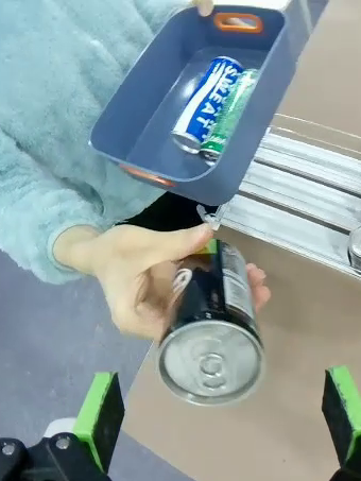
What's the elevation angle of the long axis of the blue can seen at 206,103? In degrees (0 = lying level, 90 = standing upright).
0 deg
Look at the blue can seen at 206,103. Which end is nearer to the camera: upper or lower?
The lower end
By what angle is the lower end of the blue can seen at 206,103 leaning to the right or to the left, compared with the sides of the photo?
28 deg to the left
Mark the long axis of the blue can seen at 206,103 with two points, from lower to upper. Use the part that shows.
182,149 and 230,58
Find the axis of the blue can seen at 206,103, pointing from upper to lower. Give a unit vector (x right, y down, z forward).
x=-0.41, y=0.90, z=-0.13
